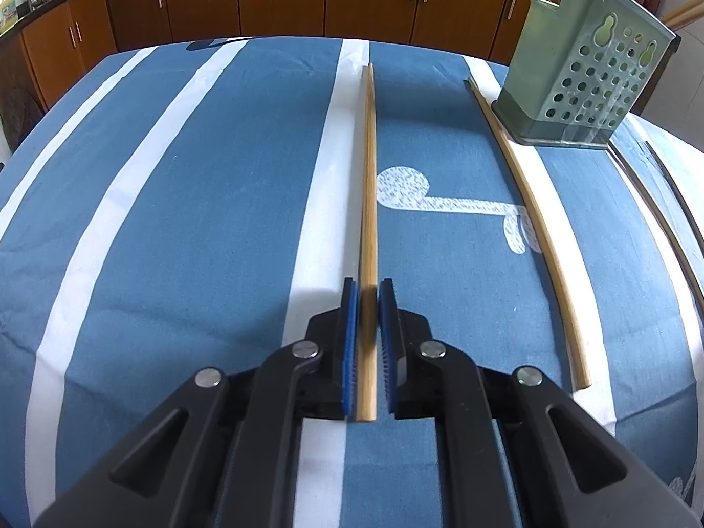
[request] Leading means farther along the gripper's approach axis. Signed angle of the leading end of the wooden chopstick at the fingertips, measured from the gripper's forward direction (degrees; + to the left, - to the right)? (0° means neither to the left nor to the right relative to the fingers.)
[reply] -1
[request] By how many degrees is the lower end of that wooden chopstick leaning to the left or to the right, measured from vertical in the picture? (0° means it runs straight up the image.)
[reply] 1° left
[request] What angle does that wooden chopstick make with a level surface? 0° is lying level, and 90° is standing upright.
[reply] 1°
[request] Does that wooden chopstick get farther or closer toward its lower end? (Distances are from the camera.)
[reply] closer
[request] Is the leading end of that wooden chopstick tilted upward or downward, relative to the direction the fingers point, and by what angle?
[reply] 35° up
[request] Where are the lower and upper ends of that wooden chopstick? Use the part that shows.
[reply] (366, 421) and (371, 64)
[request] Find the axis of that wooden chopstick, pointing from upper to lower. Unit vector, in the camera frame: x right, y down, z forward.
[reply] (-0.04, 0.86, -0.51)
